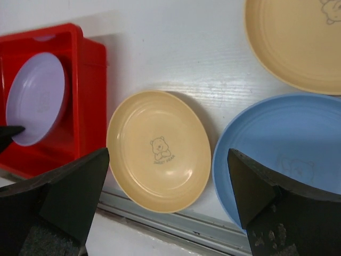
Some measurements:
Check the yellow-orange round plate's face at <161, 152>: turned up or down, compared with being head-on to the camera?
down

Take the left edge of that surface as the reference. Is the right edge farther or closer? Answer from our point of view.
closer

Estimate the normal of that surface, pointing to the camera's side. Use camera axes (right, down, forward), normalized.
[-0.50, 0.10, -0.86]

